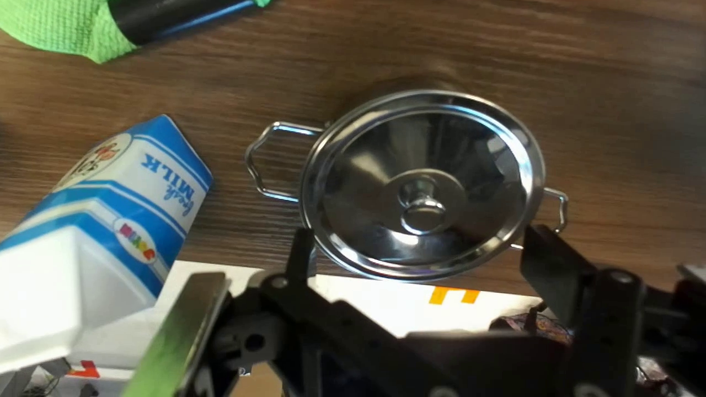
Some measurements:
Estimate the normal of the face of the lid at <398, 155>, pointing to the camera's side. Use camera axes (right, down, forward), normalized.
[0.00, 0.57, -0.82]
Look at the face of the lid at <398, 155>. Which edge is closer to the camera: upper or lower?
Upper
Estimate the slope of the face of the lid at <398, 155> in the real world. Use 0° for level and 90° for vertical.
2 degrees
